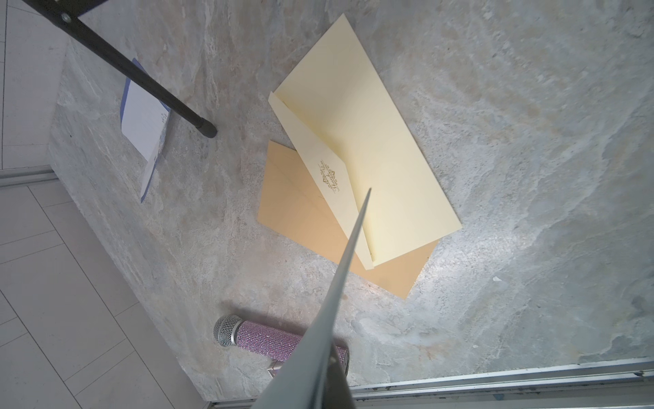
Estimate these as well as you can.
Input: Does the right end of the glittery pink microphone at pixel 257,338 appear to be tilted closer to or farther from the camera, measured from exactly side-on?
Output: Closer
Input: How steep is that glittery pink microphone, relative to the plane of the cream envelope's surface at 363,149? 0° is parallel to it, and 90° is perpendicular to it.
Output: 2°
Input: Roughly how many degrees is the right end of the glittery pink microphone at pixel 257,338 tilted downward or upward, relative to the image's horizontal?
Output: Down by 16°
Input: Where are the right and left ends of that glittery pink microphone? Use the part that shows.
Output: 298,350 and 214,325
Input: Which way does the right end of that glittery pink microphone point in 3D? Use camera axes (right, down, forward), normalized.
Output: x=0.94, y=0.02, z=-0.34
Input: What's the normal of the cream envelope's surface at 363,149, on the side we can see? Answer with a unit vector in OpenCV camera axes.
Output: x=-0.37, y=0.28, z=-0.89
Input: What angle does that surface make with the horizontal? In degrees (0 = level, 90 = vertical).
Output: 1°
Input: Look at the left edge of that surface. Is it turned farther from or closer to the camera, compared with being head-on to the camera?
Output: Farther
